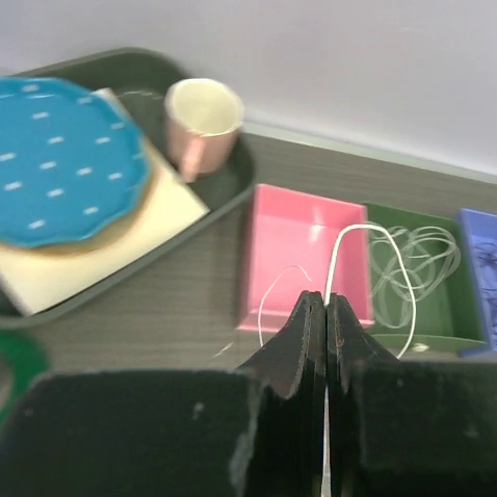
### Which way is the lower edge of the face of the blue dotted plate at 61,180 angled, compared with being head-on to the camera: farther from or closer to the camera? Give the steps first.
Normal (right, down, forward): [0.20, -0.39, -0.90]
Result: closer to the camera

